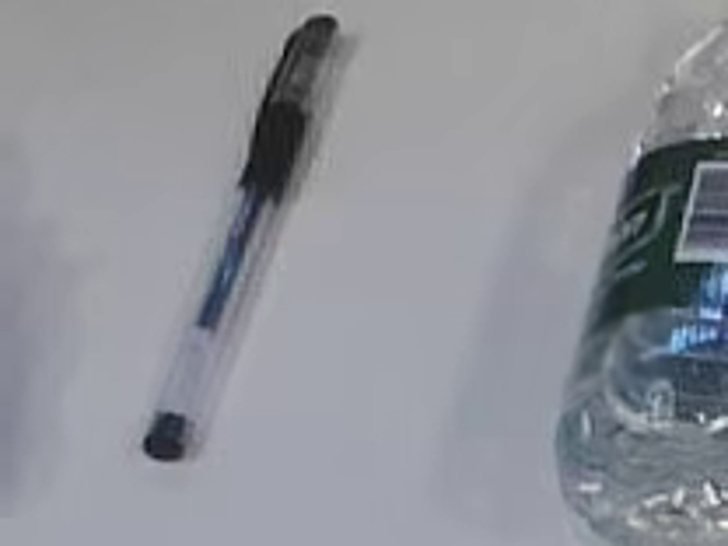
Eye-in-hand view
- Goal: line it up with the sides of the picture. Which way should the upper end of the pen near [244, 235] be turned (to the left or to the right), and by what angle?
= turn it left by 19 degrees
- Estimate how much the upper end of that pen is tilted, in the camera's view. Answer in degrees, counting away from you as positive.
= 36
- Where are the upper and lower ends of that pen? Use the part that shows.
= [320, 13] and [166, 461]
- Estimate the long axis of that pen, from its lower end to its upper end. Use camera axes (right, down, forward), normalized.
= x=0.22, y=-0.79, z=0.58
